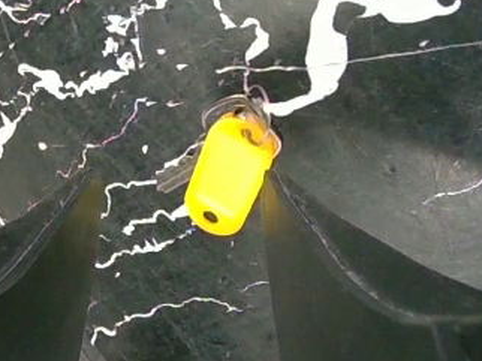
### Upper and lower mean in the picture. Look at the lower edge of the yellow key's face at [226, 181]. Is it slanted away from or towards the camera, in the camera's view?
away from the camera

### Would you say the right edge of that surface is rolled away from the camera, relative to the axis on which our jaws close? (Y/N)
N

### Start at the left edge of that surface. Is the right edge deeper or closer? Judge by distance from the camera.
closer

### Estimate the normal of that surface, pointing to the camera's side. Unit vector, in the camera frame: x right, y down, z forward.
[-0.38, 0.55, -0.74]

